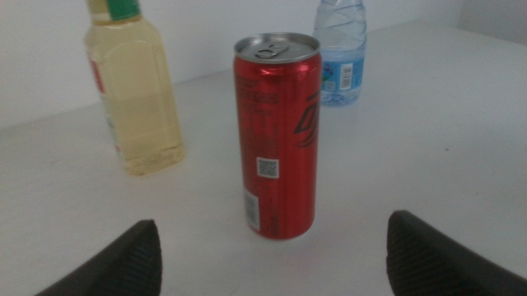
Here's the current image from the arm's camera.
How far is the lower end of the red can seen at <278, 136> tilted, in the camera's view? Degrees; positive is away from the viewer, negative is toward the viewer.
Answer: 38
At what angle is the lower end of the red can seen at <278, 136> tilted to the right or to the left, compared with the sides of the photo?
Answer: Right by 1°.
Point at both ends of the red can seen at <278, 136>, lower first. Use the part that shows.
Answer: <279, 238> and <277, 33>
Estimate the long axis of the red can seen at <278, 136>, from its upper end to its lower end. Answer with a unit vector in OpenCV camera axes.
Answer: x=0.03, y=0.80, z=0.59
